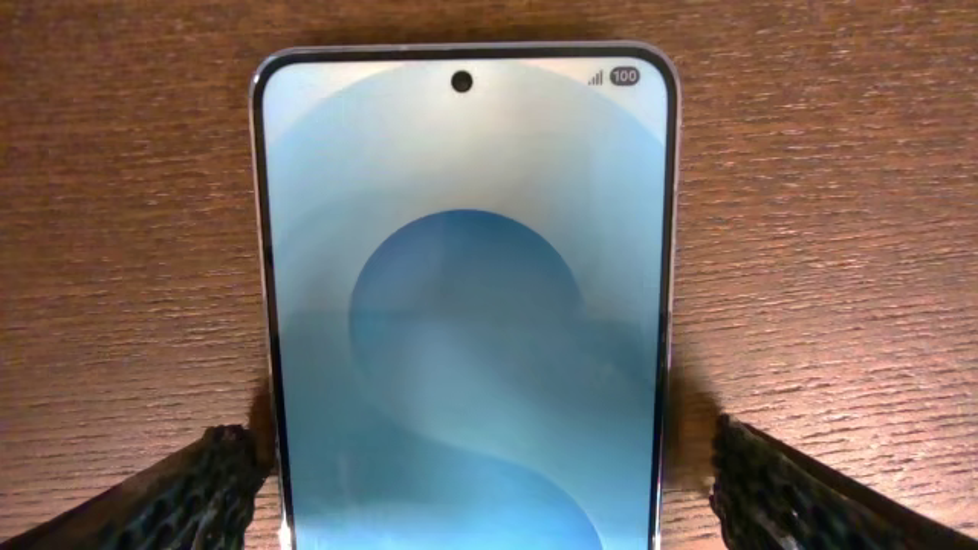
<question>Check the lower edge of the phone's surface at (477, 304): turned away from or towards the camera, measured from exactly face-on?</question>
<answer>away from the camera</answer>
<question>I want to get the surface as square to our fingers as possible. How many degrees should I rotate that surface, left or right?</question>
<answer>0 degrees</answer>
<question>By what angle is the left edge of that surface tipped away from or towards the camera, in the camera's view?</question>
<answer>1 degree away from the camera</answer>
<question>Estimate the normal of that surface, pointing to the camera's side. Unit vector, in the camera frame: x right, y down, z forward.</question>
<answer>[0.00, 0.15, -0.99]</answer>
